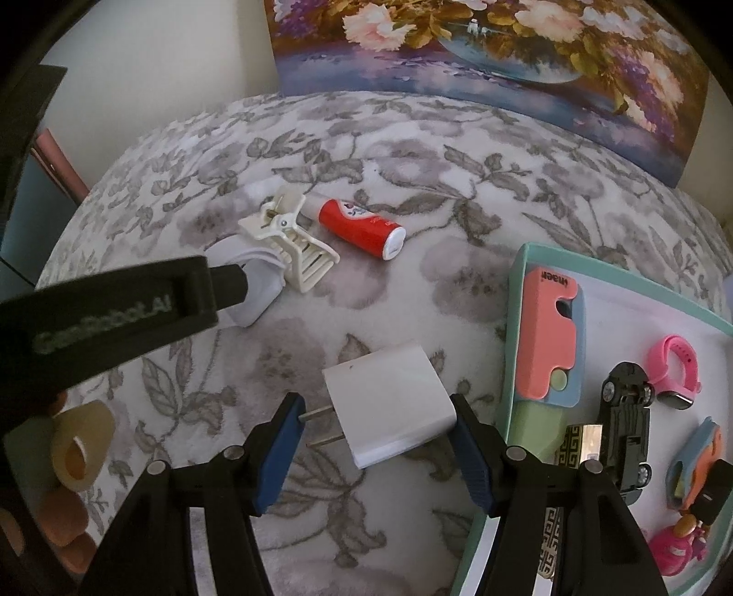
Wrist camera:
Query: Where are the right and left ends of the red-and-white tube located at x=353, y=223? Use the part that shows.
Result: x=402, y=246 and x=303, y=202
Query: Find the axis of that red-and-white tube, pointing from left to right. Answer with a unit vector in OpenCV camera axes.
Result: (0.76, 0.48, -0.43)
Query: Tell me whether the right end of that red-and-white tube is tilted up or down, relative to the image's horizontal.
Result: Down.
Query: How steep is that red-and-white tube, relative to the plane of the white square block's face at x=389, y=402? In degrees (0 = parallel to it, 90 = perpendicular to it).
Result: 1 degree.
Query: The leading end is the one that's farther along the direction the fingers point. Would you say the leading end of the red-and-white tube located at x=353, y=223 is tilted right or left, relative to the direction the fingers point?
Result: Left.
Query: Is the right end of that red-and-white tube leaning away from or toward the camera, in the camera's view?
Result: Toward.
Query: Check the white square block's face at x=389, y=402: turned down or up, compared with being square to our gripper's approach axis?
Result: Up.
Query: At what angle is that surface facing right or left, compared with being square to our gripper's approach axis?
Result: 6 degrees left.
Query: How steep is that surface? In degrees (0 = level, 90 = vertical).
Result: 8 degrees.
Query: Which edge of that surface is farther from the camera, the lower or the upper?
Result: Upper.
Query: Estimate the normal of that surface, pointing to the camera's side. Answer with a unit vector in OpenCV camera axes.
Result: (-0.09, -0.57, -0.82)
